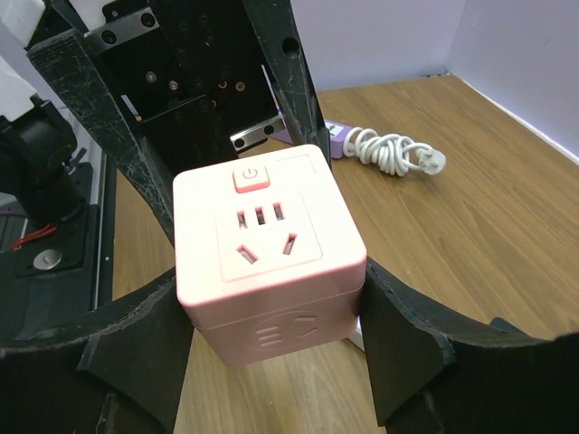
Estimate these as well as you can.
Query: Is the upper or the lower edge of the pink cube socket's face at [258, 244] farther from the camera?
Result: Upper.
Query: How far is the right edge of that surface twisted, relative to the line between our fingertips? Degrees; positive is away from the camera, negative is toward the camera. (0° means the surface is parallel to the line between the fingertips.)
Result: -1
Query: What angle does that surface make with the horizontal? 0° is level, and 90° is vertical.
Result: 8 degrees.
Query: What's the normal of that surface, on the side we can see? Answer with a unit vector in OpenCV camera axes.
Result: [-0.03, -0.60, -0.80]
